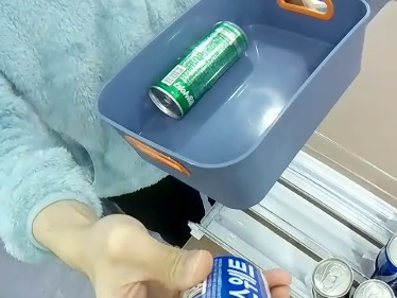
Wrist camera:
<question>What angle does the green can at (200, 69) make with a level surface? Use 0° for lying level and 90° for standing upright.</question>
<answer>3°</answer>
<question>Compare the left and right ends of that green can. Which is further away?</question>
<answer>the right end</answer>
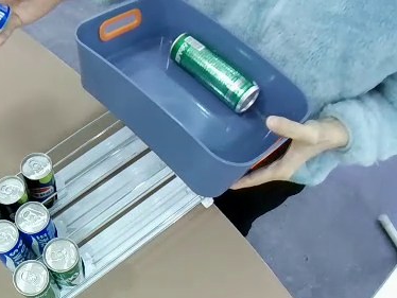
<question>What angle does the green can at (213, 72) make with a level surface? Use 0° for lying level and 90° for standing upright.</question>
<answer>1°</answer>
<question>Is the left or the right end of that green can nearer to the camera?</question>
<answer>the right end</answer>
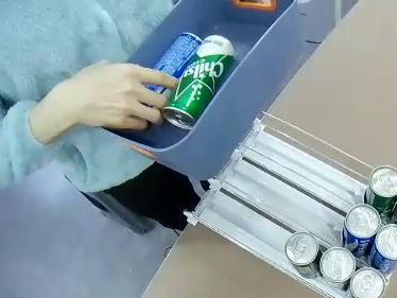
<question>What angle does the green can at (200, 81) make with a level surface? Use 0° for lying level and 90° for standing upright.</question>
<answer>2°</answer>
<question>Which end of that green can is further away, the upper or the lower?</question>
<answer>the upper end</answer>
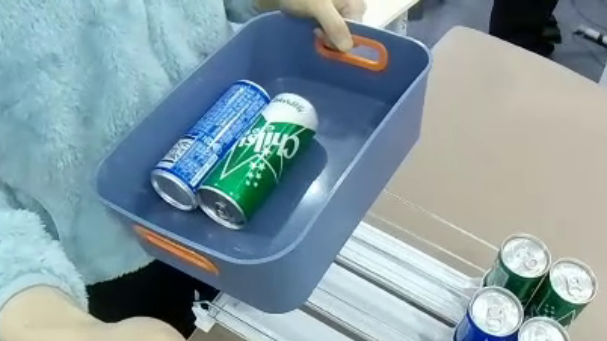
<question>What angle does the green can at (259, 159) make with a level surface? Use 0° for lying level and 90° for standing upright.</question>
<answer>2°</answer>
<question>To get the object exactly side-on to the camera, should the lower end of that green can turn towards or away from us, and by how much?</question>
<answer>turn it 30° away from us</answer>
